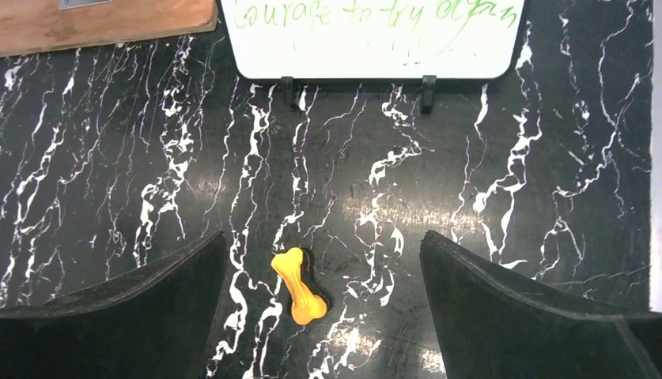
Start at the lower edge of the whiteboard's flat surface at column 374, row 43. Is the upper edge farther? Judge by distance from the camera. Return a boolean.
false

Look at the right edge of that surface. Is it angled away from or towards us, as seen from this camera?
towards

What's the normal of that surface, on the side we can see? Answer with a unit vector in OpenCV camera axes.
x=-0.24, y=0.61, z=-0.75

